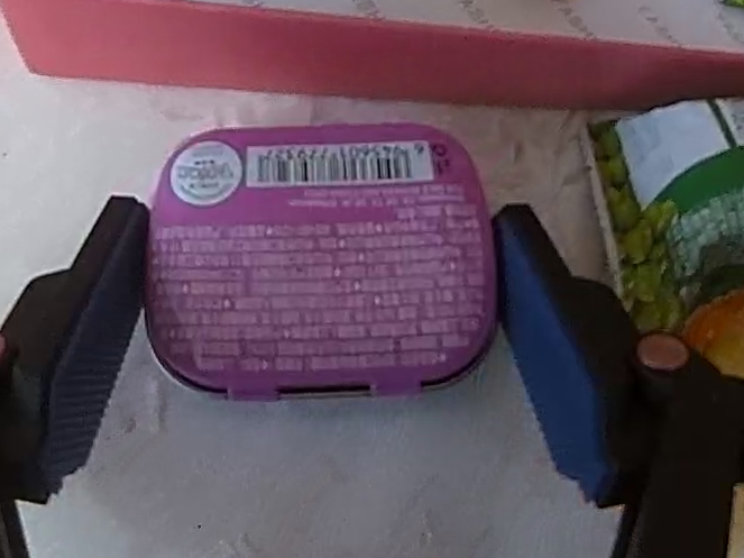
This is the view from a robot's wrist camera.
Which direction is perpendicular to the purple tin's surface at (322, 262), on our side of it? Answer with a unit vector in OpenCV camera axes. x=0.04, y=-0.25, z=-0.97
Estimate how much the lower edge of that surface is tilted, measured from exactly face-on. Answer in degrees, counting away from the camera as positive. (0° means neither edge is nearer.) -16
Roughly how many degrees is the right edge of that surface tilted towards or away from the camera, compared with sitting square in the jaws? 3° towards
